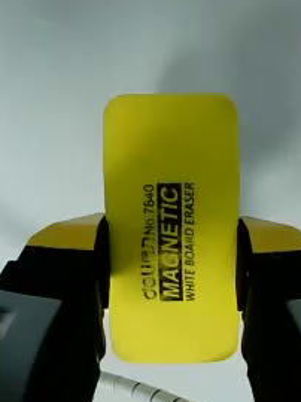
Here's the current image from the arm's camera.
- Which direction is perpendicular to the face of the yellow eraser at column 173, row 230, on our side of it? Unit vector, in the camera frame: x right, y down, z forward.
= [-0.07, 0.12, -0.99]
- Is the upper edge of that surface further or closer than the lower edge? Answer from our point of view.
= Closer.
